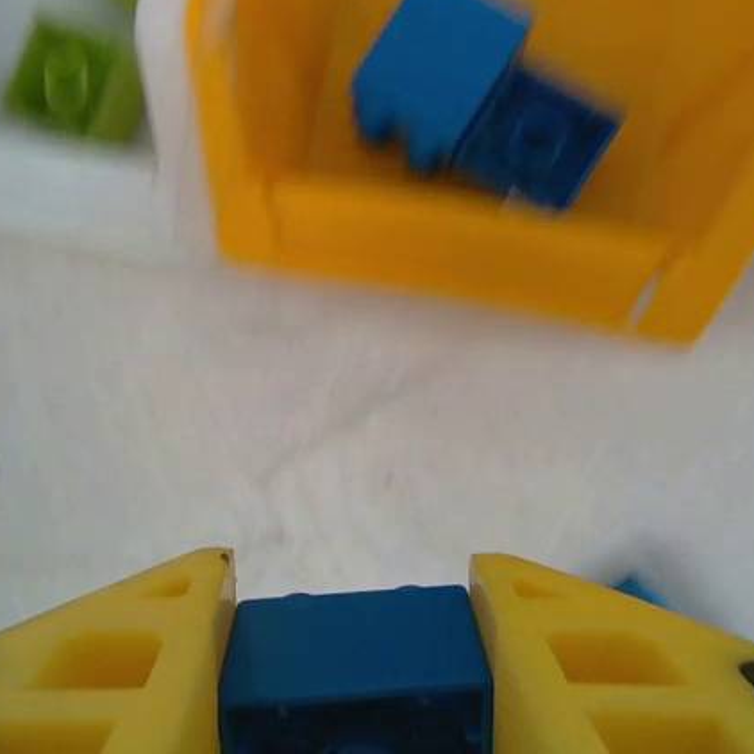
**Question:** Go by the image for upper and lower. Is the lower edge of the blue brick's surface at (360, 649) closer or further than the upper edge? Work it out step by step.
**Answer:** Normal (right, down, forward): x=-0.05, y=-0.90, z=-0.44
Result: Closer

